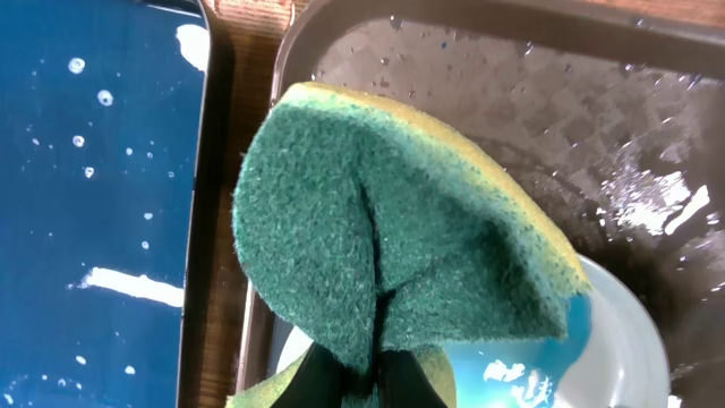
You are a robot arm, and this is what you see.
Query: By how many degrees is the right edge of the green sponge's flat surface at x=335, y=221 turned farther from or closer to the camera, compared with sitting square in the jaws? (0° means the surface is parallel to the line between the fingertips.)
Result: Closer by 5°.
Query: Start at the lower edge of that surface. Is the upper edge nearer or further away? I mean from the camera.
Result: Nearer.
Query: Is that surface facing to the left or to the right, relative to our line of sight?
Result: Left.
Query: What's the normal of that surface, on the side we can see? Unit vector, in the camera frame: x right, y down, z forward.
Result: (-0.09, 0.13, -0.99)
